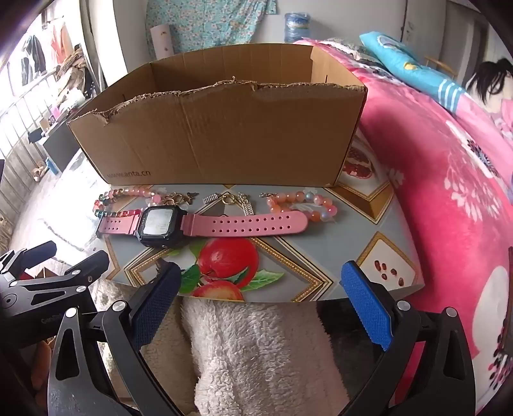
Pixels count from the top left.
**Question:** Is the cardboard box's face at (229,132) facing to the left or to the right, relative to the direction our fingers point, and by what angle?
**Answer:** Left by 2 degrees

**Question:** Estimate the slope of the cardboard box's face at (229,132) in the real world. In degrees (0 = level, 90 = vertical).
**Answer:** 90 degrees

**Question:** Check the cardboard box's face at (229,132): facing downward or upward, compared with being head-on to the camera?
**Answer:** Down

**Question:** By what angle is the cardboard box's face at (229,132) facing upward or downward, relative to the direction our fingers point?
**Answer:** Down by 39 degrees

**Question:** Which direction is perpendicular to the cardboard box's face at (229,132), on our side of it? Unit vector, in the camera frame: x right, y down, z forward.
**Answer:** [-0.04, 0.80, -0.59]

